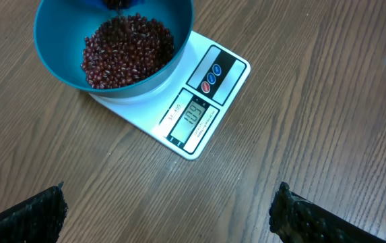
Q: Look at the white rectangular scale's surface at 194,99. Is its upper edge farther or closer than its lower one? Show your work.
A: Normal (right, down, forward): [0.08, -0.20, -0.98]
Result: Farther
